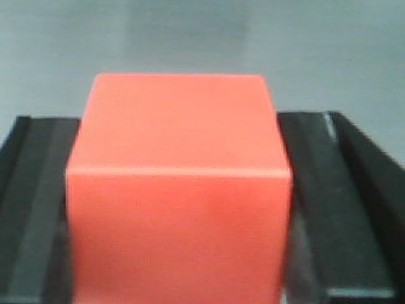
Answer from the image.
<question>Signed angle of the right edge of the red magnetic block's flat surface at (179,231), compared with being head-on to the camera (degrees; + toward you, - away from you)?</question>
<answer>0</answer>
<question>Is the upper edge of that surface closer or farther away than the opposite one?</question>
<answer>closer</answer>
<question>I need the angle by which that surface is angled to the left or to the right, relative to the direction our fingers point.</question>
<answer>left by 1°</answer>
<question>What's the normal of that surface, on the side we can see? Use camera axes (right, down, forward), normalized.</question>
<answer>[0.04, 0.58, -0.81]</answer>
